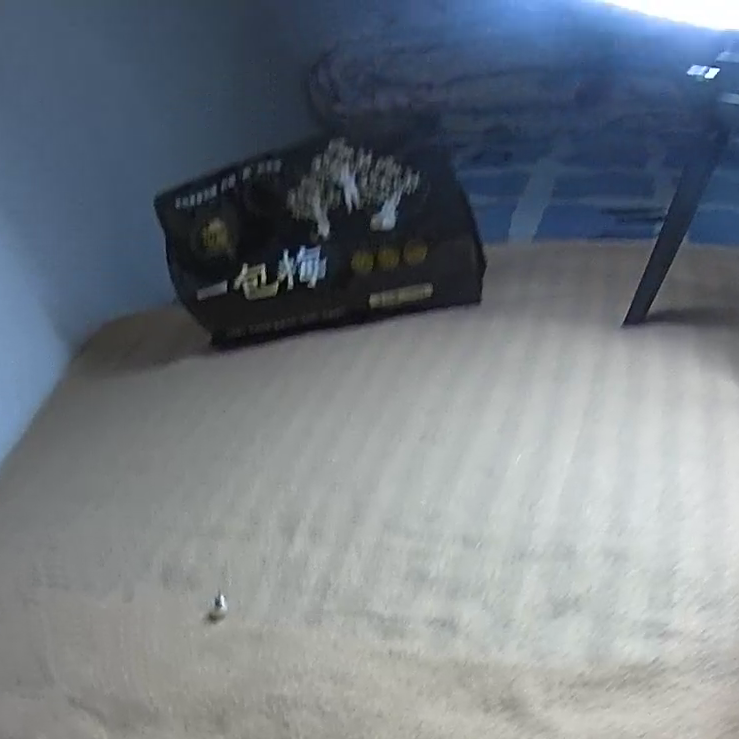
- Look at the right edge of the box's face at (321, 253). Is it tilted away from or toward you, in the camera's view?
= Toward
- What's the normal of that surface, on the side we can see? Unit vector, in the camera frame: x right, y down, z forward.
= (-0.27, 0.31, -0.91)
